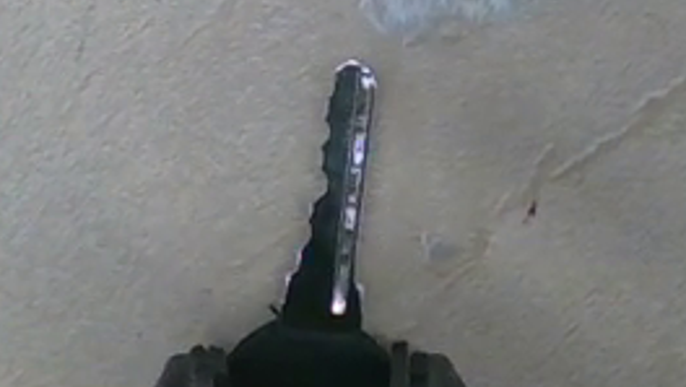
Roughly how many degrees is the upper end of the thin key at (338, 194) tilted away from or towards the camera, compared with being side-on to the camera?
8° towards.
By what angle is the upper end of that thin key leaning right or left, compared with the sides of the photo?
9° right.
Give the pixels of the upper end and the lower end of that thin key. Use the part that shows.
(360, 63) and (317, 326)
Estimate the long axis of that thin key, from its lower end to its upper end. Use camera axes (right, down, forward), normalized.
x=0.16, y=-0.98, z=-0.13
